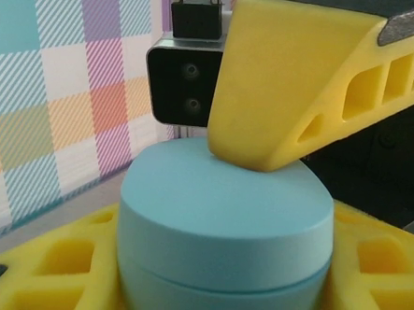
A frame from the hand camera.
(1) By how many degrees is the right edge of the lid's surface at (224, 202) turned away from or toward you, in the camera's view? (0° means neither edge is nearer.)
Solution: away by 6°
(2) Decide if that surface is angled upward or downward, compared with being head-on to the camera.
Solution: up
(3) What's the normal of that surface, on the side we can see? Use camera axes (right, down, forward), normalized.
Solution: [0.04, -0.92, -0.39]
